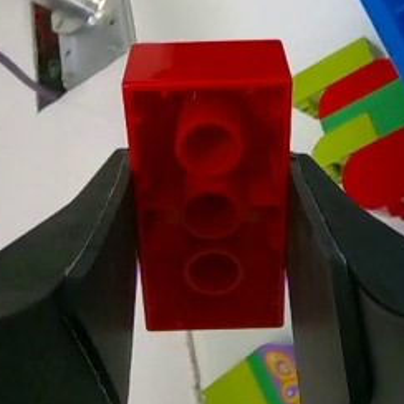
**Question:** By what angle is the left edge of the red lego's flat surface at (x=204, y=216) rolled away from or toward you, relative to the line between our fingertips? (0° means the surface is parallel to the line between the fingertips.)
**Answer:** toward me by 2°

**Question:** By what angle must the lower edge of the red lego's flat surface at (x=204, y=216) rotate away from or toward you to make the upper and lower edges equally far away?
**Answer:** turn it toward me by 36°

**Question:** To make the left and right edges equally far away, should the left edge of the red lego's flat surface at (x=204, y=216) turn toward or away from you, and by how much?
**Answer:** turn it away from me by 1°

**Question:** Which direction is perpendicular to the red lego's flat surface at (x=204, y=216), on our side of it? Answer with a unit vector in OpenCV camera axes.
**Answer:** x=0.01, y=0.57, z=-0.82

